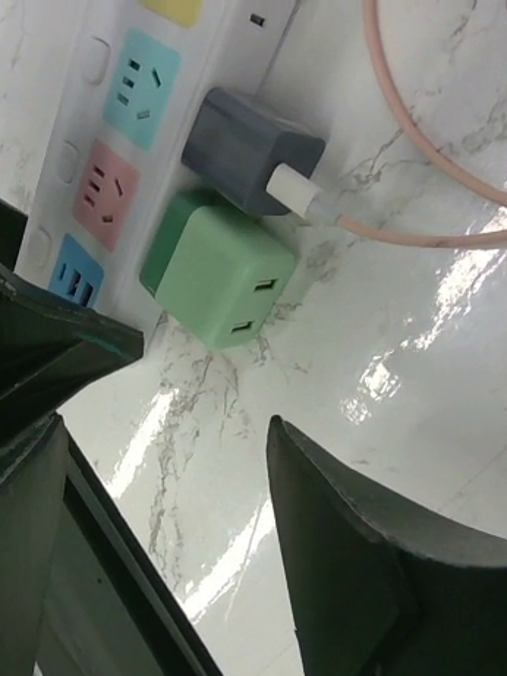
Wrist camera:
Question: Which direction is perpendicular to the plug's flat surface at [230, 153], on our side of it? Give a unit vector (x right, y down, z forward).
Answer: x=-0.61, y=0.07, z=-0.79

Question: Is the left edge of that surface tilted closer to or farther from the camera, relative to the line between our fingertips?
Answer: Farther.

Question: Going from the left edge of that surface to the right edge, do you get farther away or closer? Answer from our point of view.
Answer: Closer.

